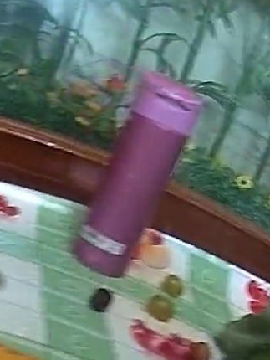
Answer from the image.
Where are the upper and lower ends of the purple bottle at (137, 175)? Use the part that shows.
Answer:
(179, 83) and (91, 268)
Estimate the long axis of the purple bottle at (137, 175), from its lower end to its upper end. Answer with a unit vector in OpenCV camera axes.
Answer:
[0.44, -0.88, -0.18]
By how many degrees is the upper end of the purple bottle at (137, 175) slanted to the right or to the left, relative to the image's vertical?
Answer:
26 degrees to the right
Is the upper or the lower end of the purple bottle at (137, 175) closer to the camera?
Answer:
the upper end
